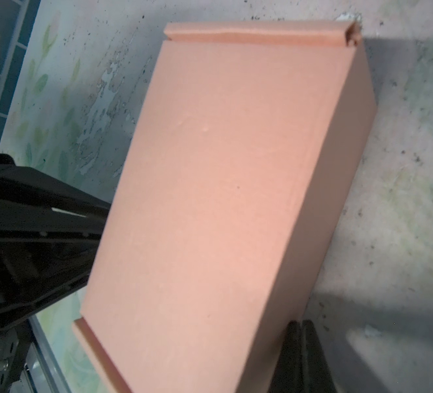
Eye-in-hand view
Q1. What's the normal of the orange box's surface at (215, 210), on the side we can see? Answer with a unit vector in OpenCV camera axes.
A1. [-0.72, -0.16, -0.68]

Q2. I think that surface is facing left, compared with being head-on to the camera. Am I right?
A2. yes

